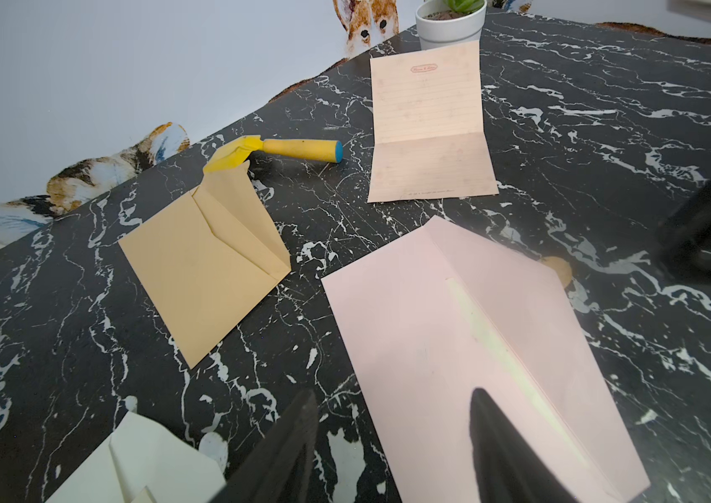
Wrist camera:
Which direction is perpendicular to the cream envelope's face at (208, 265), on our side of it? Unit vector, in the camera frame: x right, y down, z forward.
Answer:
x=-0.27, y=-0.55, z=-0.79
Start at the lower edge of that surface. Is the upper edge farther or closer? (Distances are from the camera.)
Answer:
Farther
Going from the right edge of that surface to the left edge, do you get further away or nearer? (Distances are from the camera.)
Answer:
Further away
